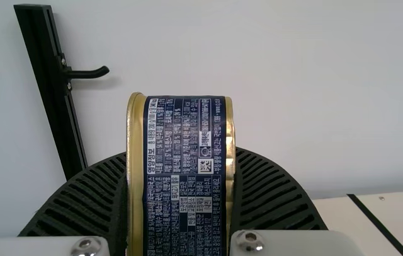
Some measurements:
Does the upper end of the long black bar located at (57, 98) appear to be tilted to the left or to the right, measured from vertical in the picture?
Left

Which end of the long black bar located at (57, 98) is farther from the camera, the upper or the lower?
Lower

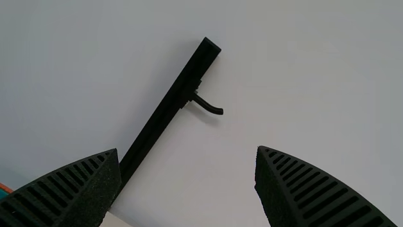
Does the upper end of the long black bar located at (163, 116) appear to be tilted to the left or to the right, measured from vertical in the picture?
Right

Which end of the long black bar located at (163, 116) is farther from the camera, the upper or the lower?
Lower

